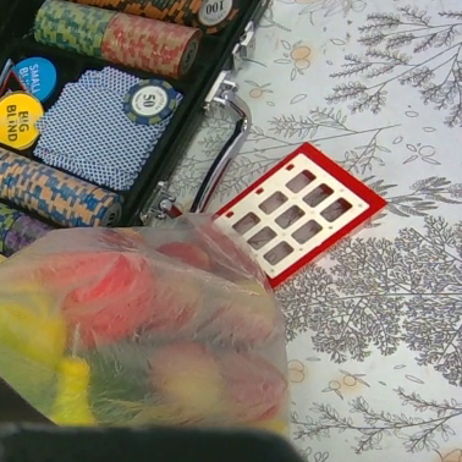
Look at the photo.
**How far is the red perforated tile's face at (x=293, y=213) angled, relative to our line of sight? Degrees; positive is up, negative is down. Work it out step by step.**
Normal (right, down, forward): x=0.02, y=-0.32, z=-0.95
Result: 20

